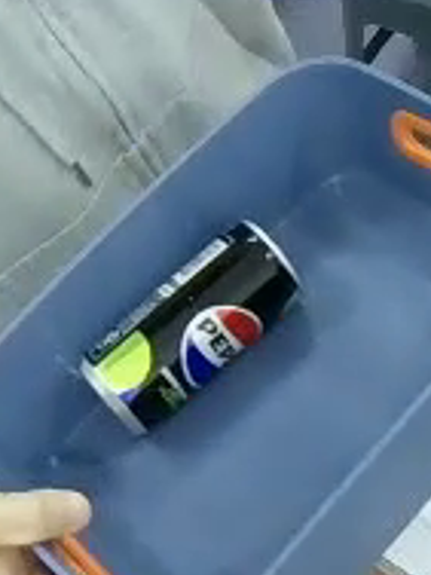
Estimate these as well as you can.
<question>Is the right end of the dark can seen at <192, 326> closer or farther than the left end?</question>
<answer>farther</answer>
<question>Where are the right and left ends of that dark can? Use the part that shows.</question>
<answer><279, 250> and <106, 405></answer>
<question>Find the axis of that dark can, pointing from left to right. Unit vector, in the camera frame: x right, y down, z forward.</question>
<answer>x=0.75, y=-0.64, z=0.19</answer>
